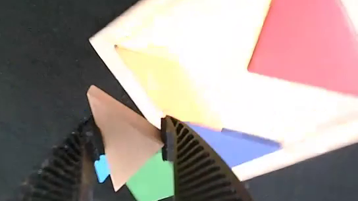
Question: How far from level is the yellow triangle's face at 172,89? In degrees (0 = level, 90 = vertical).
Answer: 1°

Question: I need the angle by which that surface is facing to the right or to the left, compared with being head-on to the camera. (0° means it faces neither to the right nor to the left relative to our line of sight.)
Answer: 1° left

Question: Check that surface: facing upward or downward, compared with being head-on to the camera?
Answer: down

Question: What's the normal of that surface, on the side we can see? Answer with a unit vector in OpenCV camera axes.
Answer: [0.00, 0.51, -0.86]

